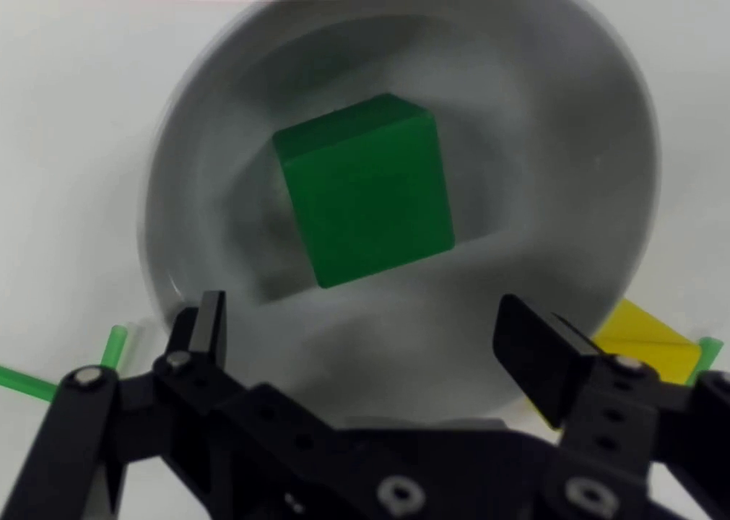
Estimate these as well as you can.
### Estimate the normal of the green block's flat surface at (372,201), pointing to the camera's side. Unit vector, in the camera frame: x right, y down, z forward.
(0.24, 0.40, -0.89)

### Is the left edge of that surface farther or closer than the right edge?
Closer.

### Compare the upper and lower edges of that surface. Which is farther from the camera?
The lower edge.

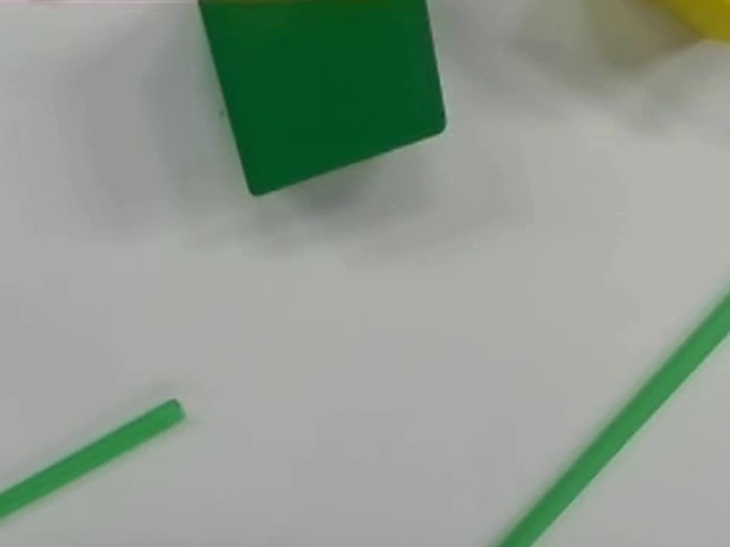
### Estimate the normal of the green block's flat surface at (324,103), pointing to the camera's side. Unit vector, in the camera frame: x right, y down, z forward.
(0.10, 0.31, -0.94)

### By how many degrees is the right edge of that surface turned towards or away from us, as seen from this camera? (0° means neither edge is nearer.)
4 degrees away from us.

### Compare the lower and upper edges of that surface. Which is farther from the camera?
The lower edge.

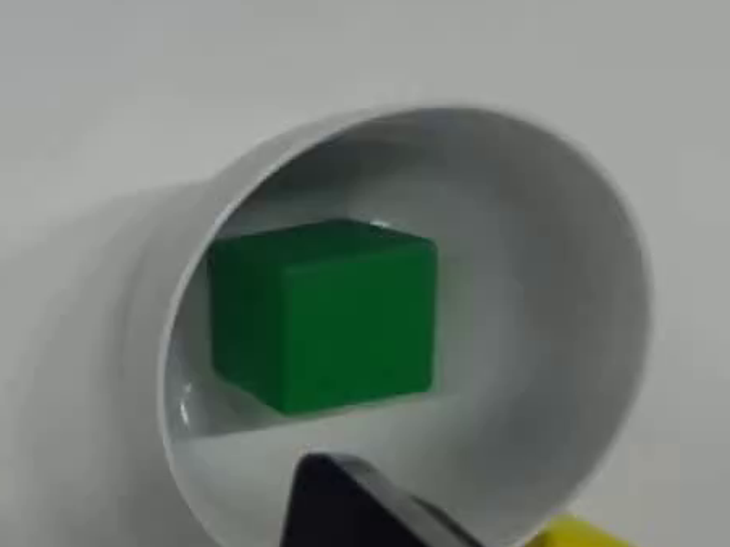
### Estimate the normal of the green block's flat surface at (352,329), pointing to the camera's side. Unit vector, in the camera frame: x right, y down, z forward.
(0.53, 0.20, -0.82)

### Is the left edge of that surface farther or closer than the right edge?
Closer.

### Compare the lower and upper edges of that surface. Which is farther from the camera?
The lower edge.

